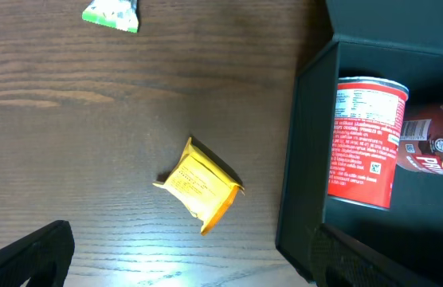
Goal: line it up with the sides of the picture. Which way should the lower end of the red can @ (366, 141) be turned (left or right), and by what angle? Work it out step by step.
Ends: lower (357, 203); upper (375, 76)
Result: turn it right by 8 deg

